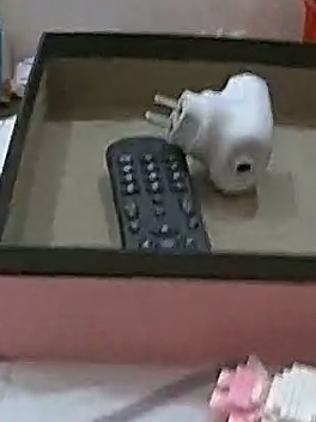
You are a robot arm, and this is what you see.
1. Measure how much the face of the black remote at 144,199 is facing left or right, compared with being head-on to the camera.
3° right
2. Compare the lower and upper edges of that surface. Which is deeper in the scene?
upper
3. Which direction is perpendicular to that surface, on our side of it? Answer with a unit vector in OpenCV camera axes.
(0.05, -0.78, -0.63)
